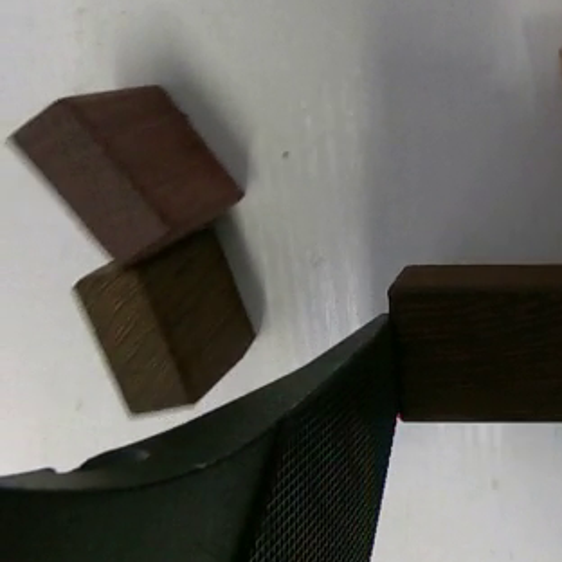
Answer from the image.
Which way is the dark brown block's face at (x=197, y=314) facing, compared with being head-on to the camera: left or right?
right
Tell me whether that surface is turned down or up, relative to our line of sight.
up
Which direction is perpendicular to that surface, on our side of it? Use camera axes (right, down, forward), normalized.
x=0.86, y=-0.17, z=-0.49
